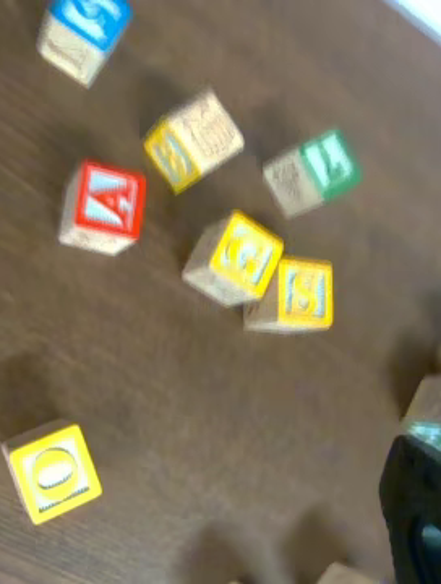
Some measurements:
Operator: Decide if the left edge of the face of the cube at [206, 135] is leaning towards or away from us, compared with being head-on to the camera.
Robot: towards
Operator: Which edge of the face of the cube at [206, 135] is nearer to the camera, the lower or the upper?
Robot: lower
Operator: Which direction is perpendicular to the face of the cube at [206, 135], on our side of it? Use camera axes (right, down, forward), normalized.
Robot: x=0.46, y=-0.12, z=-0.88
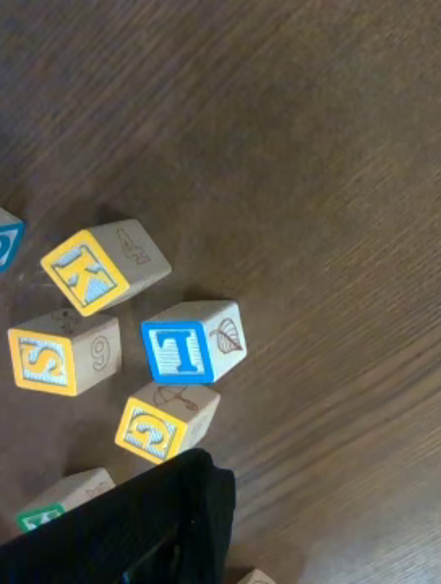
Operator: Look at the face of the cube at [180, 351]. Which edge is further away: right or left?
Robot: left
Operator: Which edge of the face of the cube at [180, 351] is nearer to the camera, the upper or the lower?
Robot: upper
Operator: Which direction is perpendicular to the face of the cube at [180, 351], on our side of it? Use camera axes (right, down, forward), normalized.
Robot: x=-0.49, y=0.28, z=-0.83
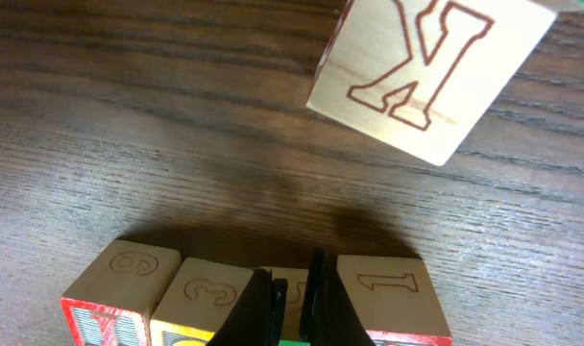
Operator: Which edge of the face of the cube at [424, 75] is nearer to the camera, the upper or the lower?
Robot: upper
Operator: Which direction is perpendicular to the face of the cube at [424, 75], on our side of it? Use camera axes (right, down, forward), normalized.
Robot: x=-0.10, y=0.44, z=-0.89
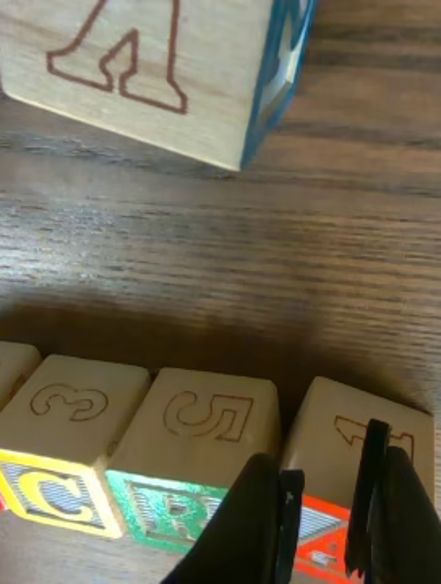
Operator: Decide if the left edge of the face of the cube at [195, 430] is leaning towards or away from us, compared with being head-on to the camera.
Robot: away
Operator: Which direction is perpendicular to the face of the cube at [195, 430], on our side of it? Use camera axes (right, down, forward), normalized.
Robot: x=-0.15, y=-0.76, z=-0.64
